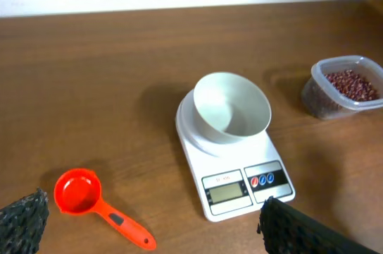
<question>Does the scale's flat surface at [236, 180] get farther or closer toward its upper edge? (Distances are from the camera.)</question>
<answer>farther</answer>
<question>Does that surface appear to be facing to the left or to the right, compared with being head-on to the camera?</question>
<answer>right</answer>
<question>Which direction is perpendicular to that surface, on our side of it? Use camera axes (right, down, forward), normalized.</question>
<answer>x=0.30, y=-0.43, z=-0.85</answer>
